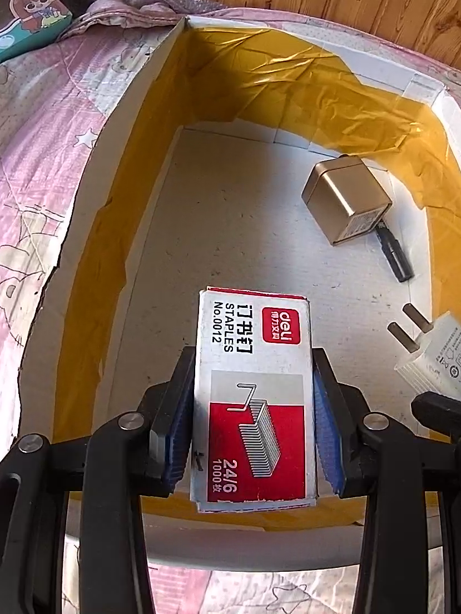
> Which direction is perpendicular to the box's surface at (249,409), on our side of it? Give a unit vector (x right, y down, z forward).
x=0.14, y=-0.40, z=-0.91
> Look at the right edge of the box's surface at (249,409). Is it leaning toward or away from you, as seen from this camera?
away from me
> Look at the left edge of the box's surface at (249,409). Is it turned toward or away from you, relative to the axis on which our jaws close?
toward me
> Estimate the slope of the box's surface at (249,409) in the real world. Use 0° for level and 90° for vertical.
4°
